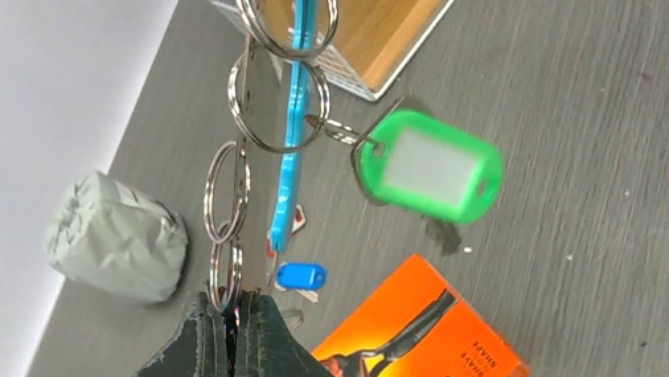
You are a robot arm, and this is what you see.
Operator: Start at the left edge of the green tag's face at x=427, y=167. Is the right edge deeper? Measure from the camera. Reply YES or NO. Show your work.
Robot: Normal (right, down, forward): x=0.45, y=0.34, z=-0.83
Result: YES
